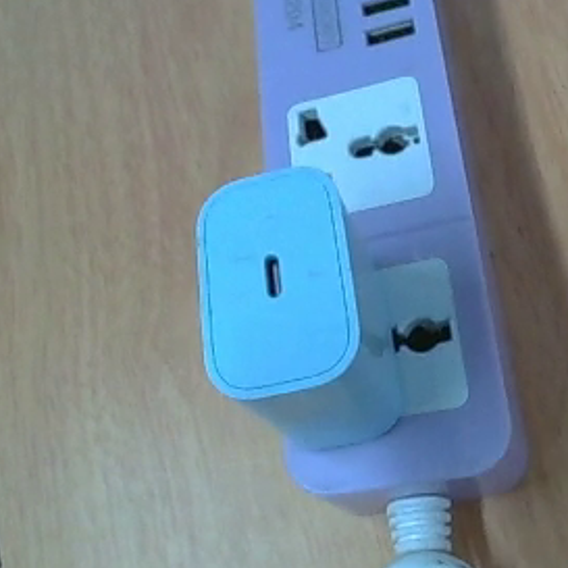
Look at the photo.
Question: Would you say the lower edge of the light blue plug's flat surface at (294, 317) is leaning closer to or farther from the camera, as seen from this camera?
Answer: closer

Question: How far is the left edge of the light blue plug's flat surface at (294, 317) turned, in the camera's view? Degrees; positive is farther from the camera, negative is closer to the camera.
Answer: 18

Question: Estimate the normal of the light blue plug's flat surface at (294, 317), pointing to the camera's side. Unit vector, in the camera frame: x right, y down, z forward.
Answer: [-0.31, -0.37, -0.88]

